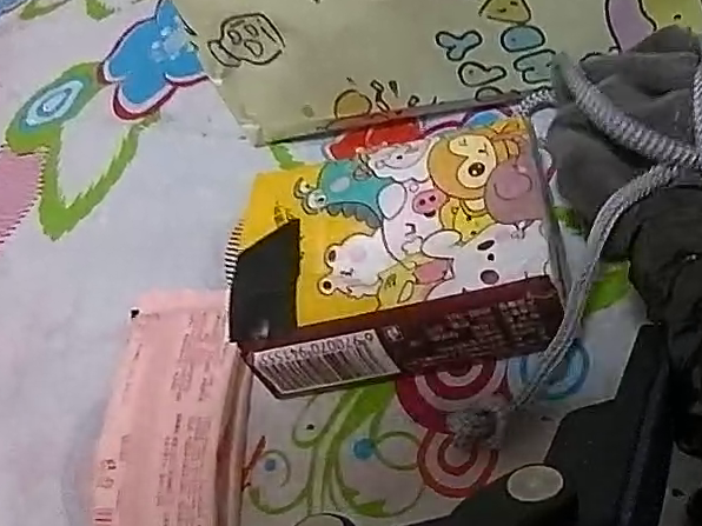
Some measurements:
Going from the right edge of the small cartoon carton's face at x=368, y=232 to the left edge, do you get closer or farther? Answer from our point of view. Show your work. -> Normal (right, down, forward): x=-0.38, y=-0.51, z=-0.77
Result: Farther.
